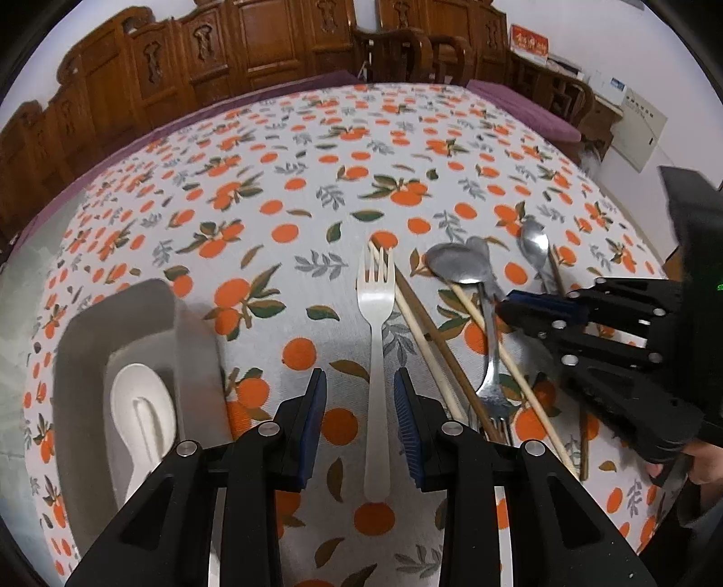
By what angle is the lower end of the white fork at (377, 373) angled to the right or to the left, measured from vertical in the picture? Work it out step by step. Ends: lower (376, 502); upper (375, 243)
Result: 0°
